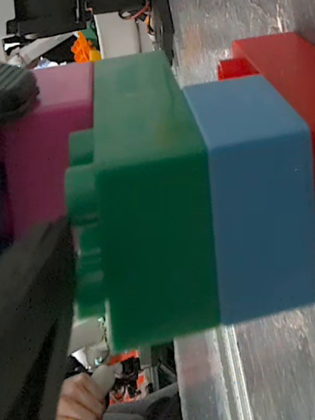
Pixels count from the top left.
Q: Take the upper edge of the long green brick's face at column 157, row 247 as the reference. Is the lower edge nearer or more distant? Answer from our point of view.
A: more distant
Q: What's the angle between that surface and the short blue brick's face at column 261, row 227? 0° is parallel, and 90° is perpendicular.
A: 2 deg
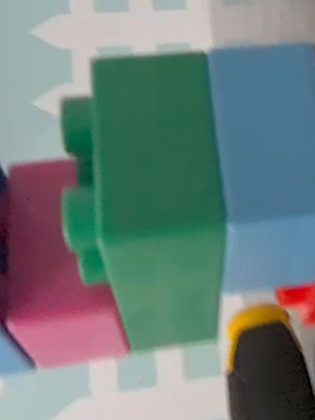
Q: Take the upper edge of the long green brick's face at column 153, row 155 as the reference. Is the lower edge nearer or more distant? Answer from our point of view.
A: nearer
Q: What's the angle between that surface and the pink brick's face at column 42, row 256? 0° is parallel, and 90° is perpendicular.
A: 2 deg
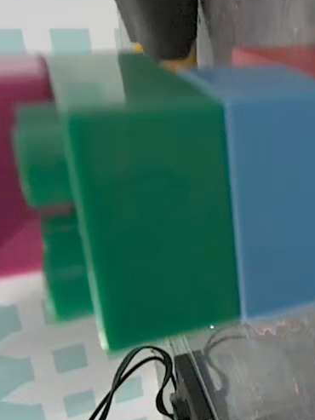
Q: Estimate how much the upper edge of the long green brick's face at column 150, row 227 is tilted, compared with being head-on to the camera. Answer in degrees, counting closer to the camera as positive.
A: 18
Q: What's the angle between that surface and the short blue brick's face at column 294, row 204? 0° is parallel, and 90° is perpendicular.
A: 0 deg
